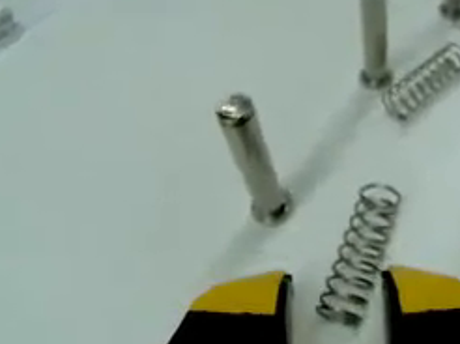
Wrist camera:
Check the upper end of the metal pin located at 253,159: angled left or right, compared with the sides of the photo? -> Left
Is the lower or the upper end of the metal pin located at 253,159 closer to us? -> The upper end
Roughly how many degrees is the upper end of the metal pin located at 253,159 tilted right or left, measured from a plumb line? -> 0 degrees
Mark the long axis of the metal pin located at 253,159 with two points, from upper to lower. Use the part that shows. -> 229,96 and 278,221
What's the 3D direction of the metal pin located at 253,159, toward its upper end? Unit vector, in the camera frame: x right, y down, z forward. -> (-0.28, -0.58, -0.76)
